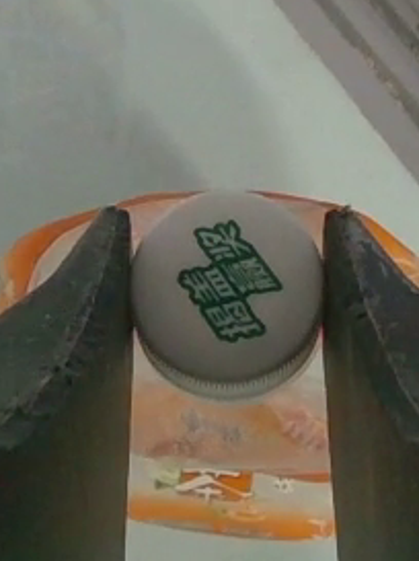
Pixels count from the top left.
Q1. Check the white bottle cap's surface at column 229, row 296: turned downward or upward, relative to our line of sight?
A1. up

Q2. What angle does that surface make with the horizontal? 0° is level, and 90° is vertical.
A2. 4 degrees

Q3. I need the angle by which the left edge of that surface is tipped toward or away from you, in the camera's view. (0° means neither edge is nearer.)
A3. 2 degrees toward

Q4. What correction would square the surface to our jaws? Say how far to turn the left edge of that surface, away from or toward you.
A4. turn it 3 degrees away from me

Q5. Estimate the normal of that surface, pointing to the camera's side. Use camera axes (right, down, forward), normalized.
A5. (0.01, -0.30, -0.95)

